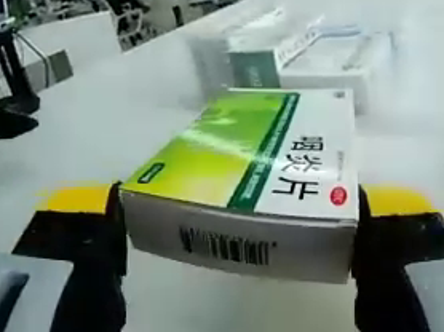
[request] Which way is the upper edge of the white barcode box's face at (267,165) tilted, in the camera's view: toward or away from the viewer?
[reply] Away
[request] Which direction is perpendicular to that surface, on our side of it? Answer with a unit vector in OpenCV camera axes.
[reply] x=-0.09, y=-0.82, z=-0.57
